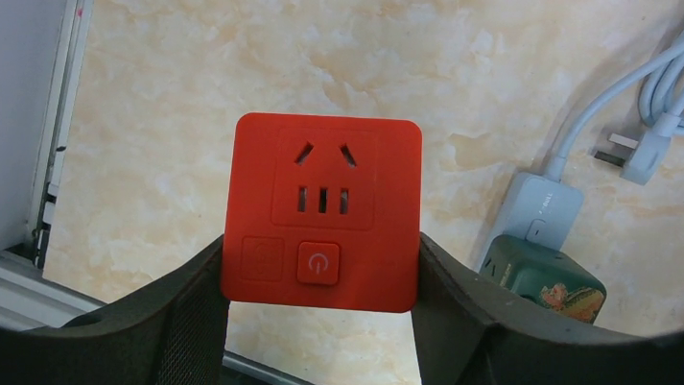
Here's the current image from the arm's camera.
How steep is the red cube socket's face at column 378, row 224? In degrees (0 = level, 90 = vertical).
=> 23°.
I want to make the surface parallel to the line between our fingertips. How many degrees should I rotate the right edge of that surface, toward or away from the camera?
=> Turn it away from the camera by 2°.
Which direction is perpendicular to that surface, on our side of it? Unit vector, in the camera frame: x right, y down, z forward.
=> x=0.02, y=-0.17, z=-0.99
